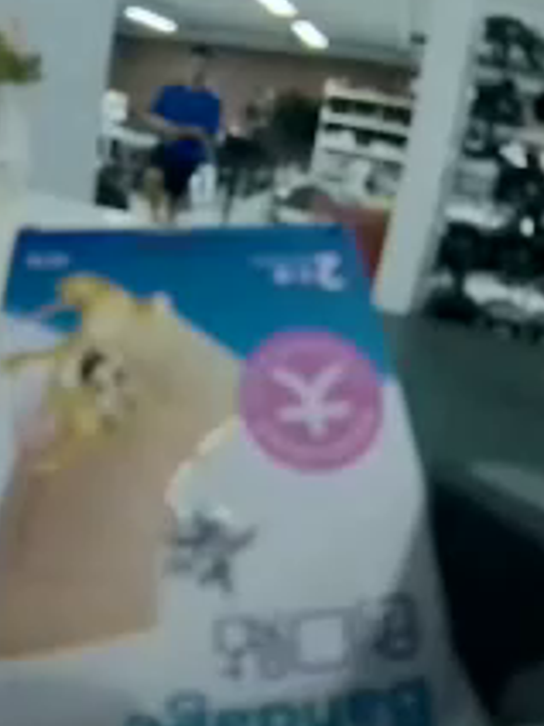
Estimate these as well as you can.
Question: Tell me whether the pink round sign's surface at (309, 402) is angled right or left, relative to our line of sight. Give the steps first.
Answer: Normal (right, down, forward): x=0.16, y=-0.40, z=-0.90
Result: Right

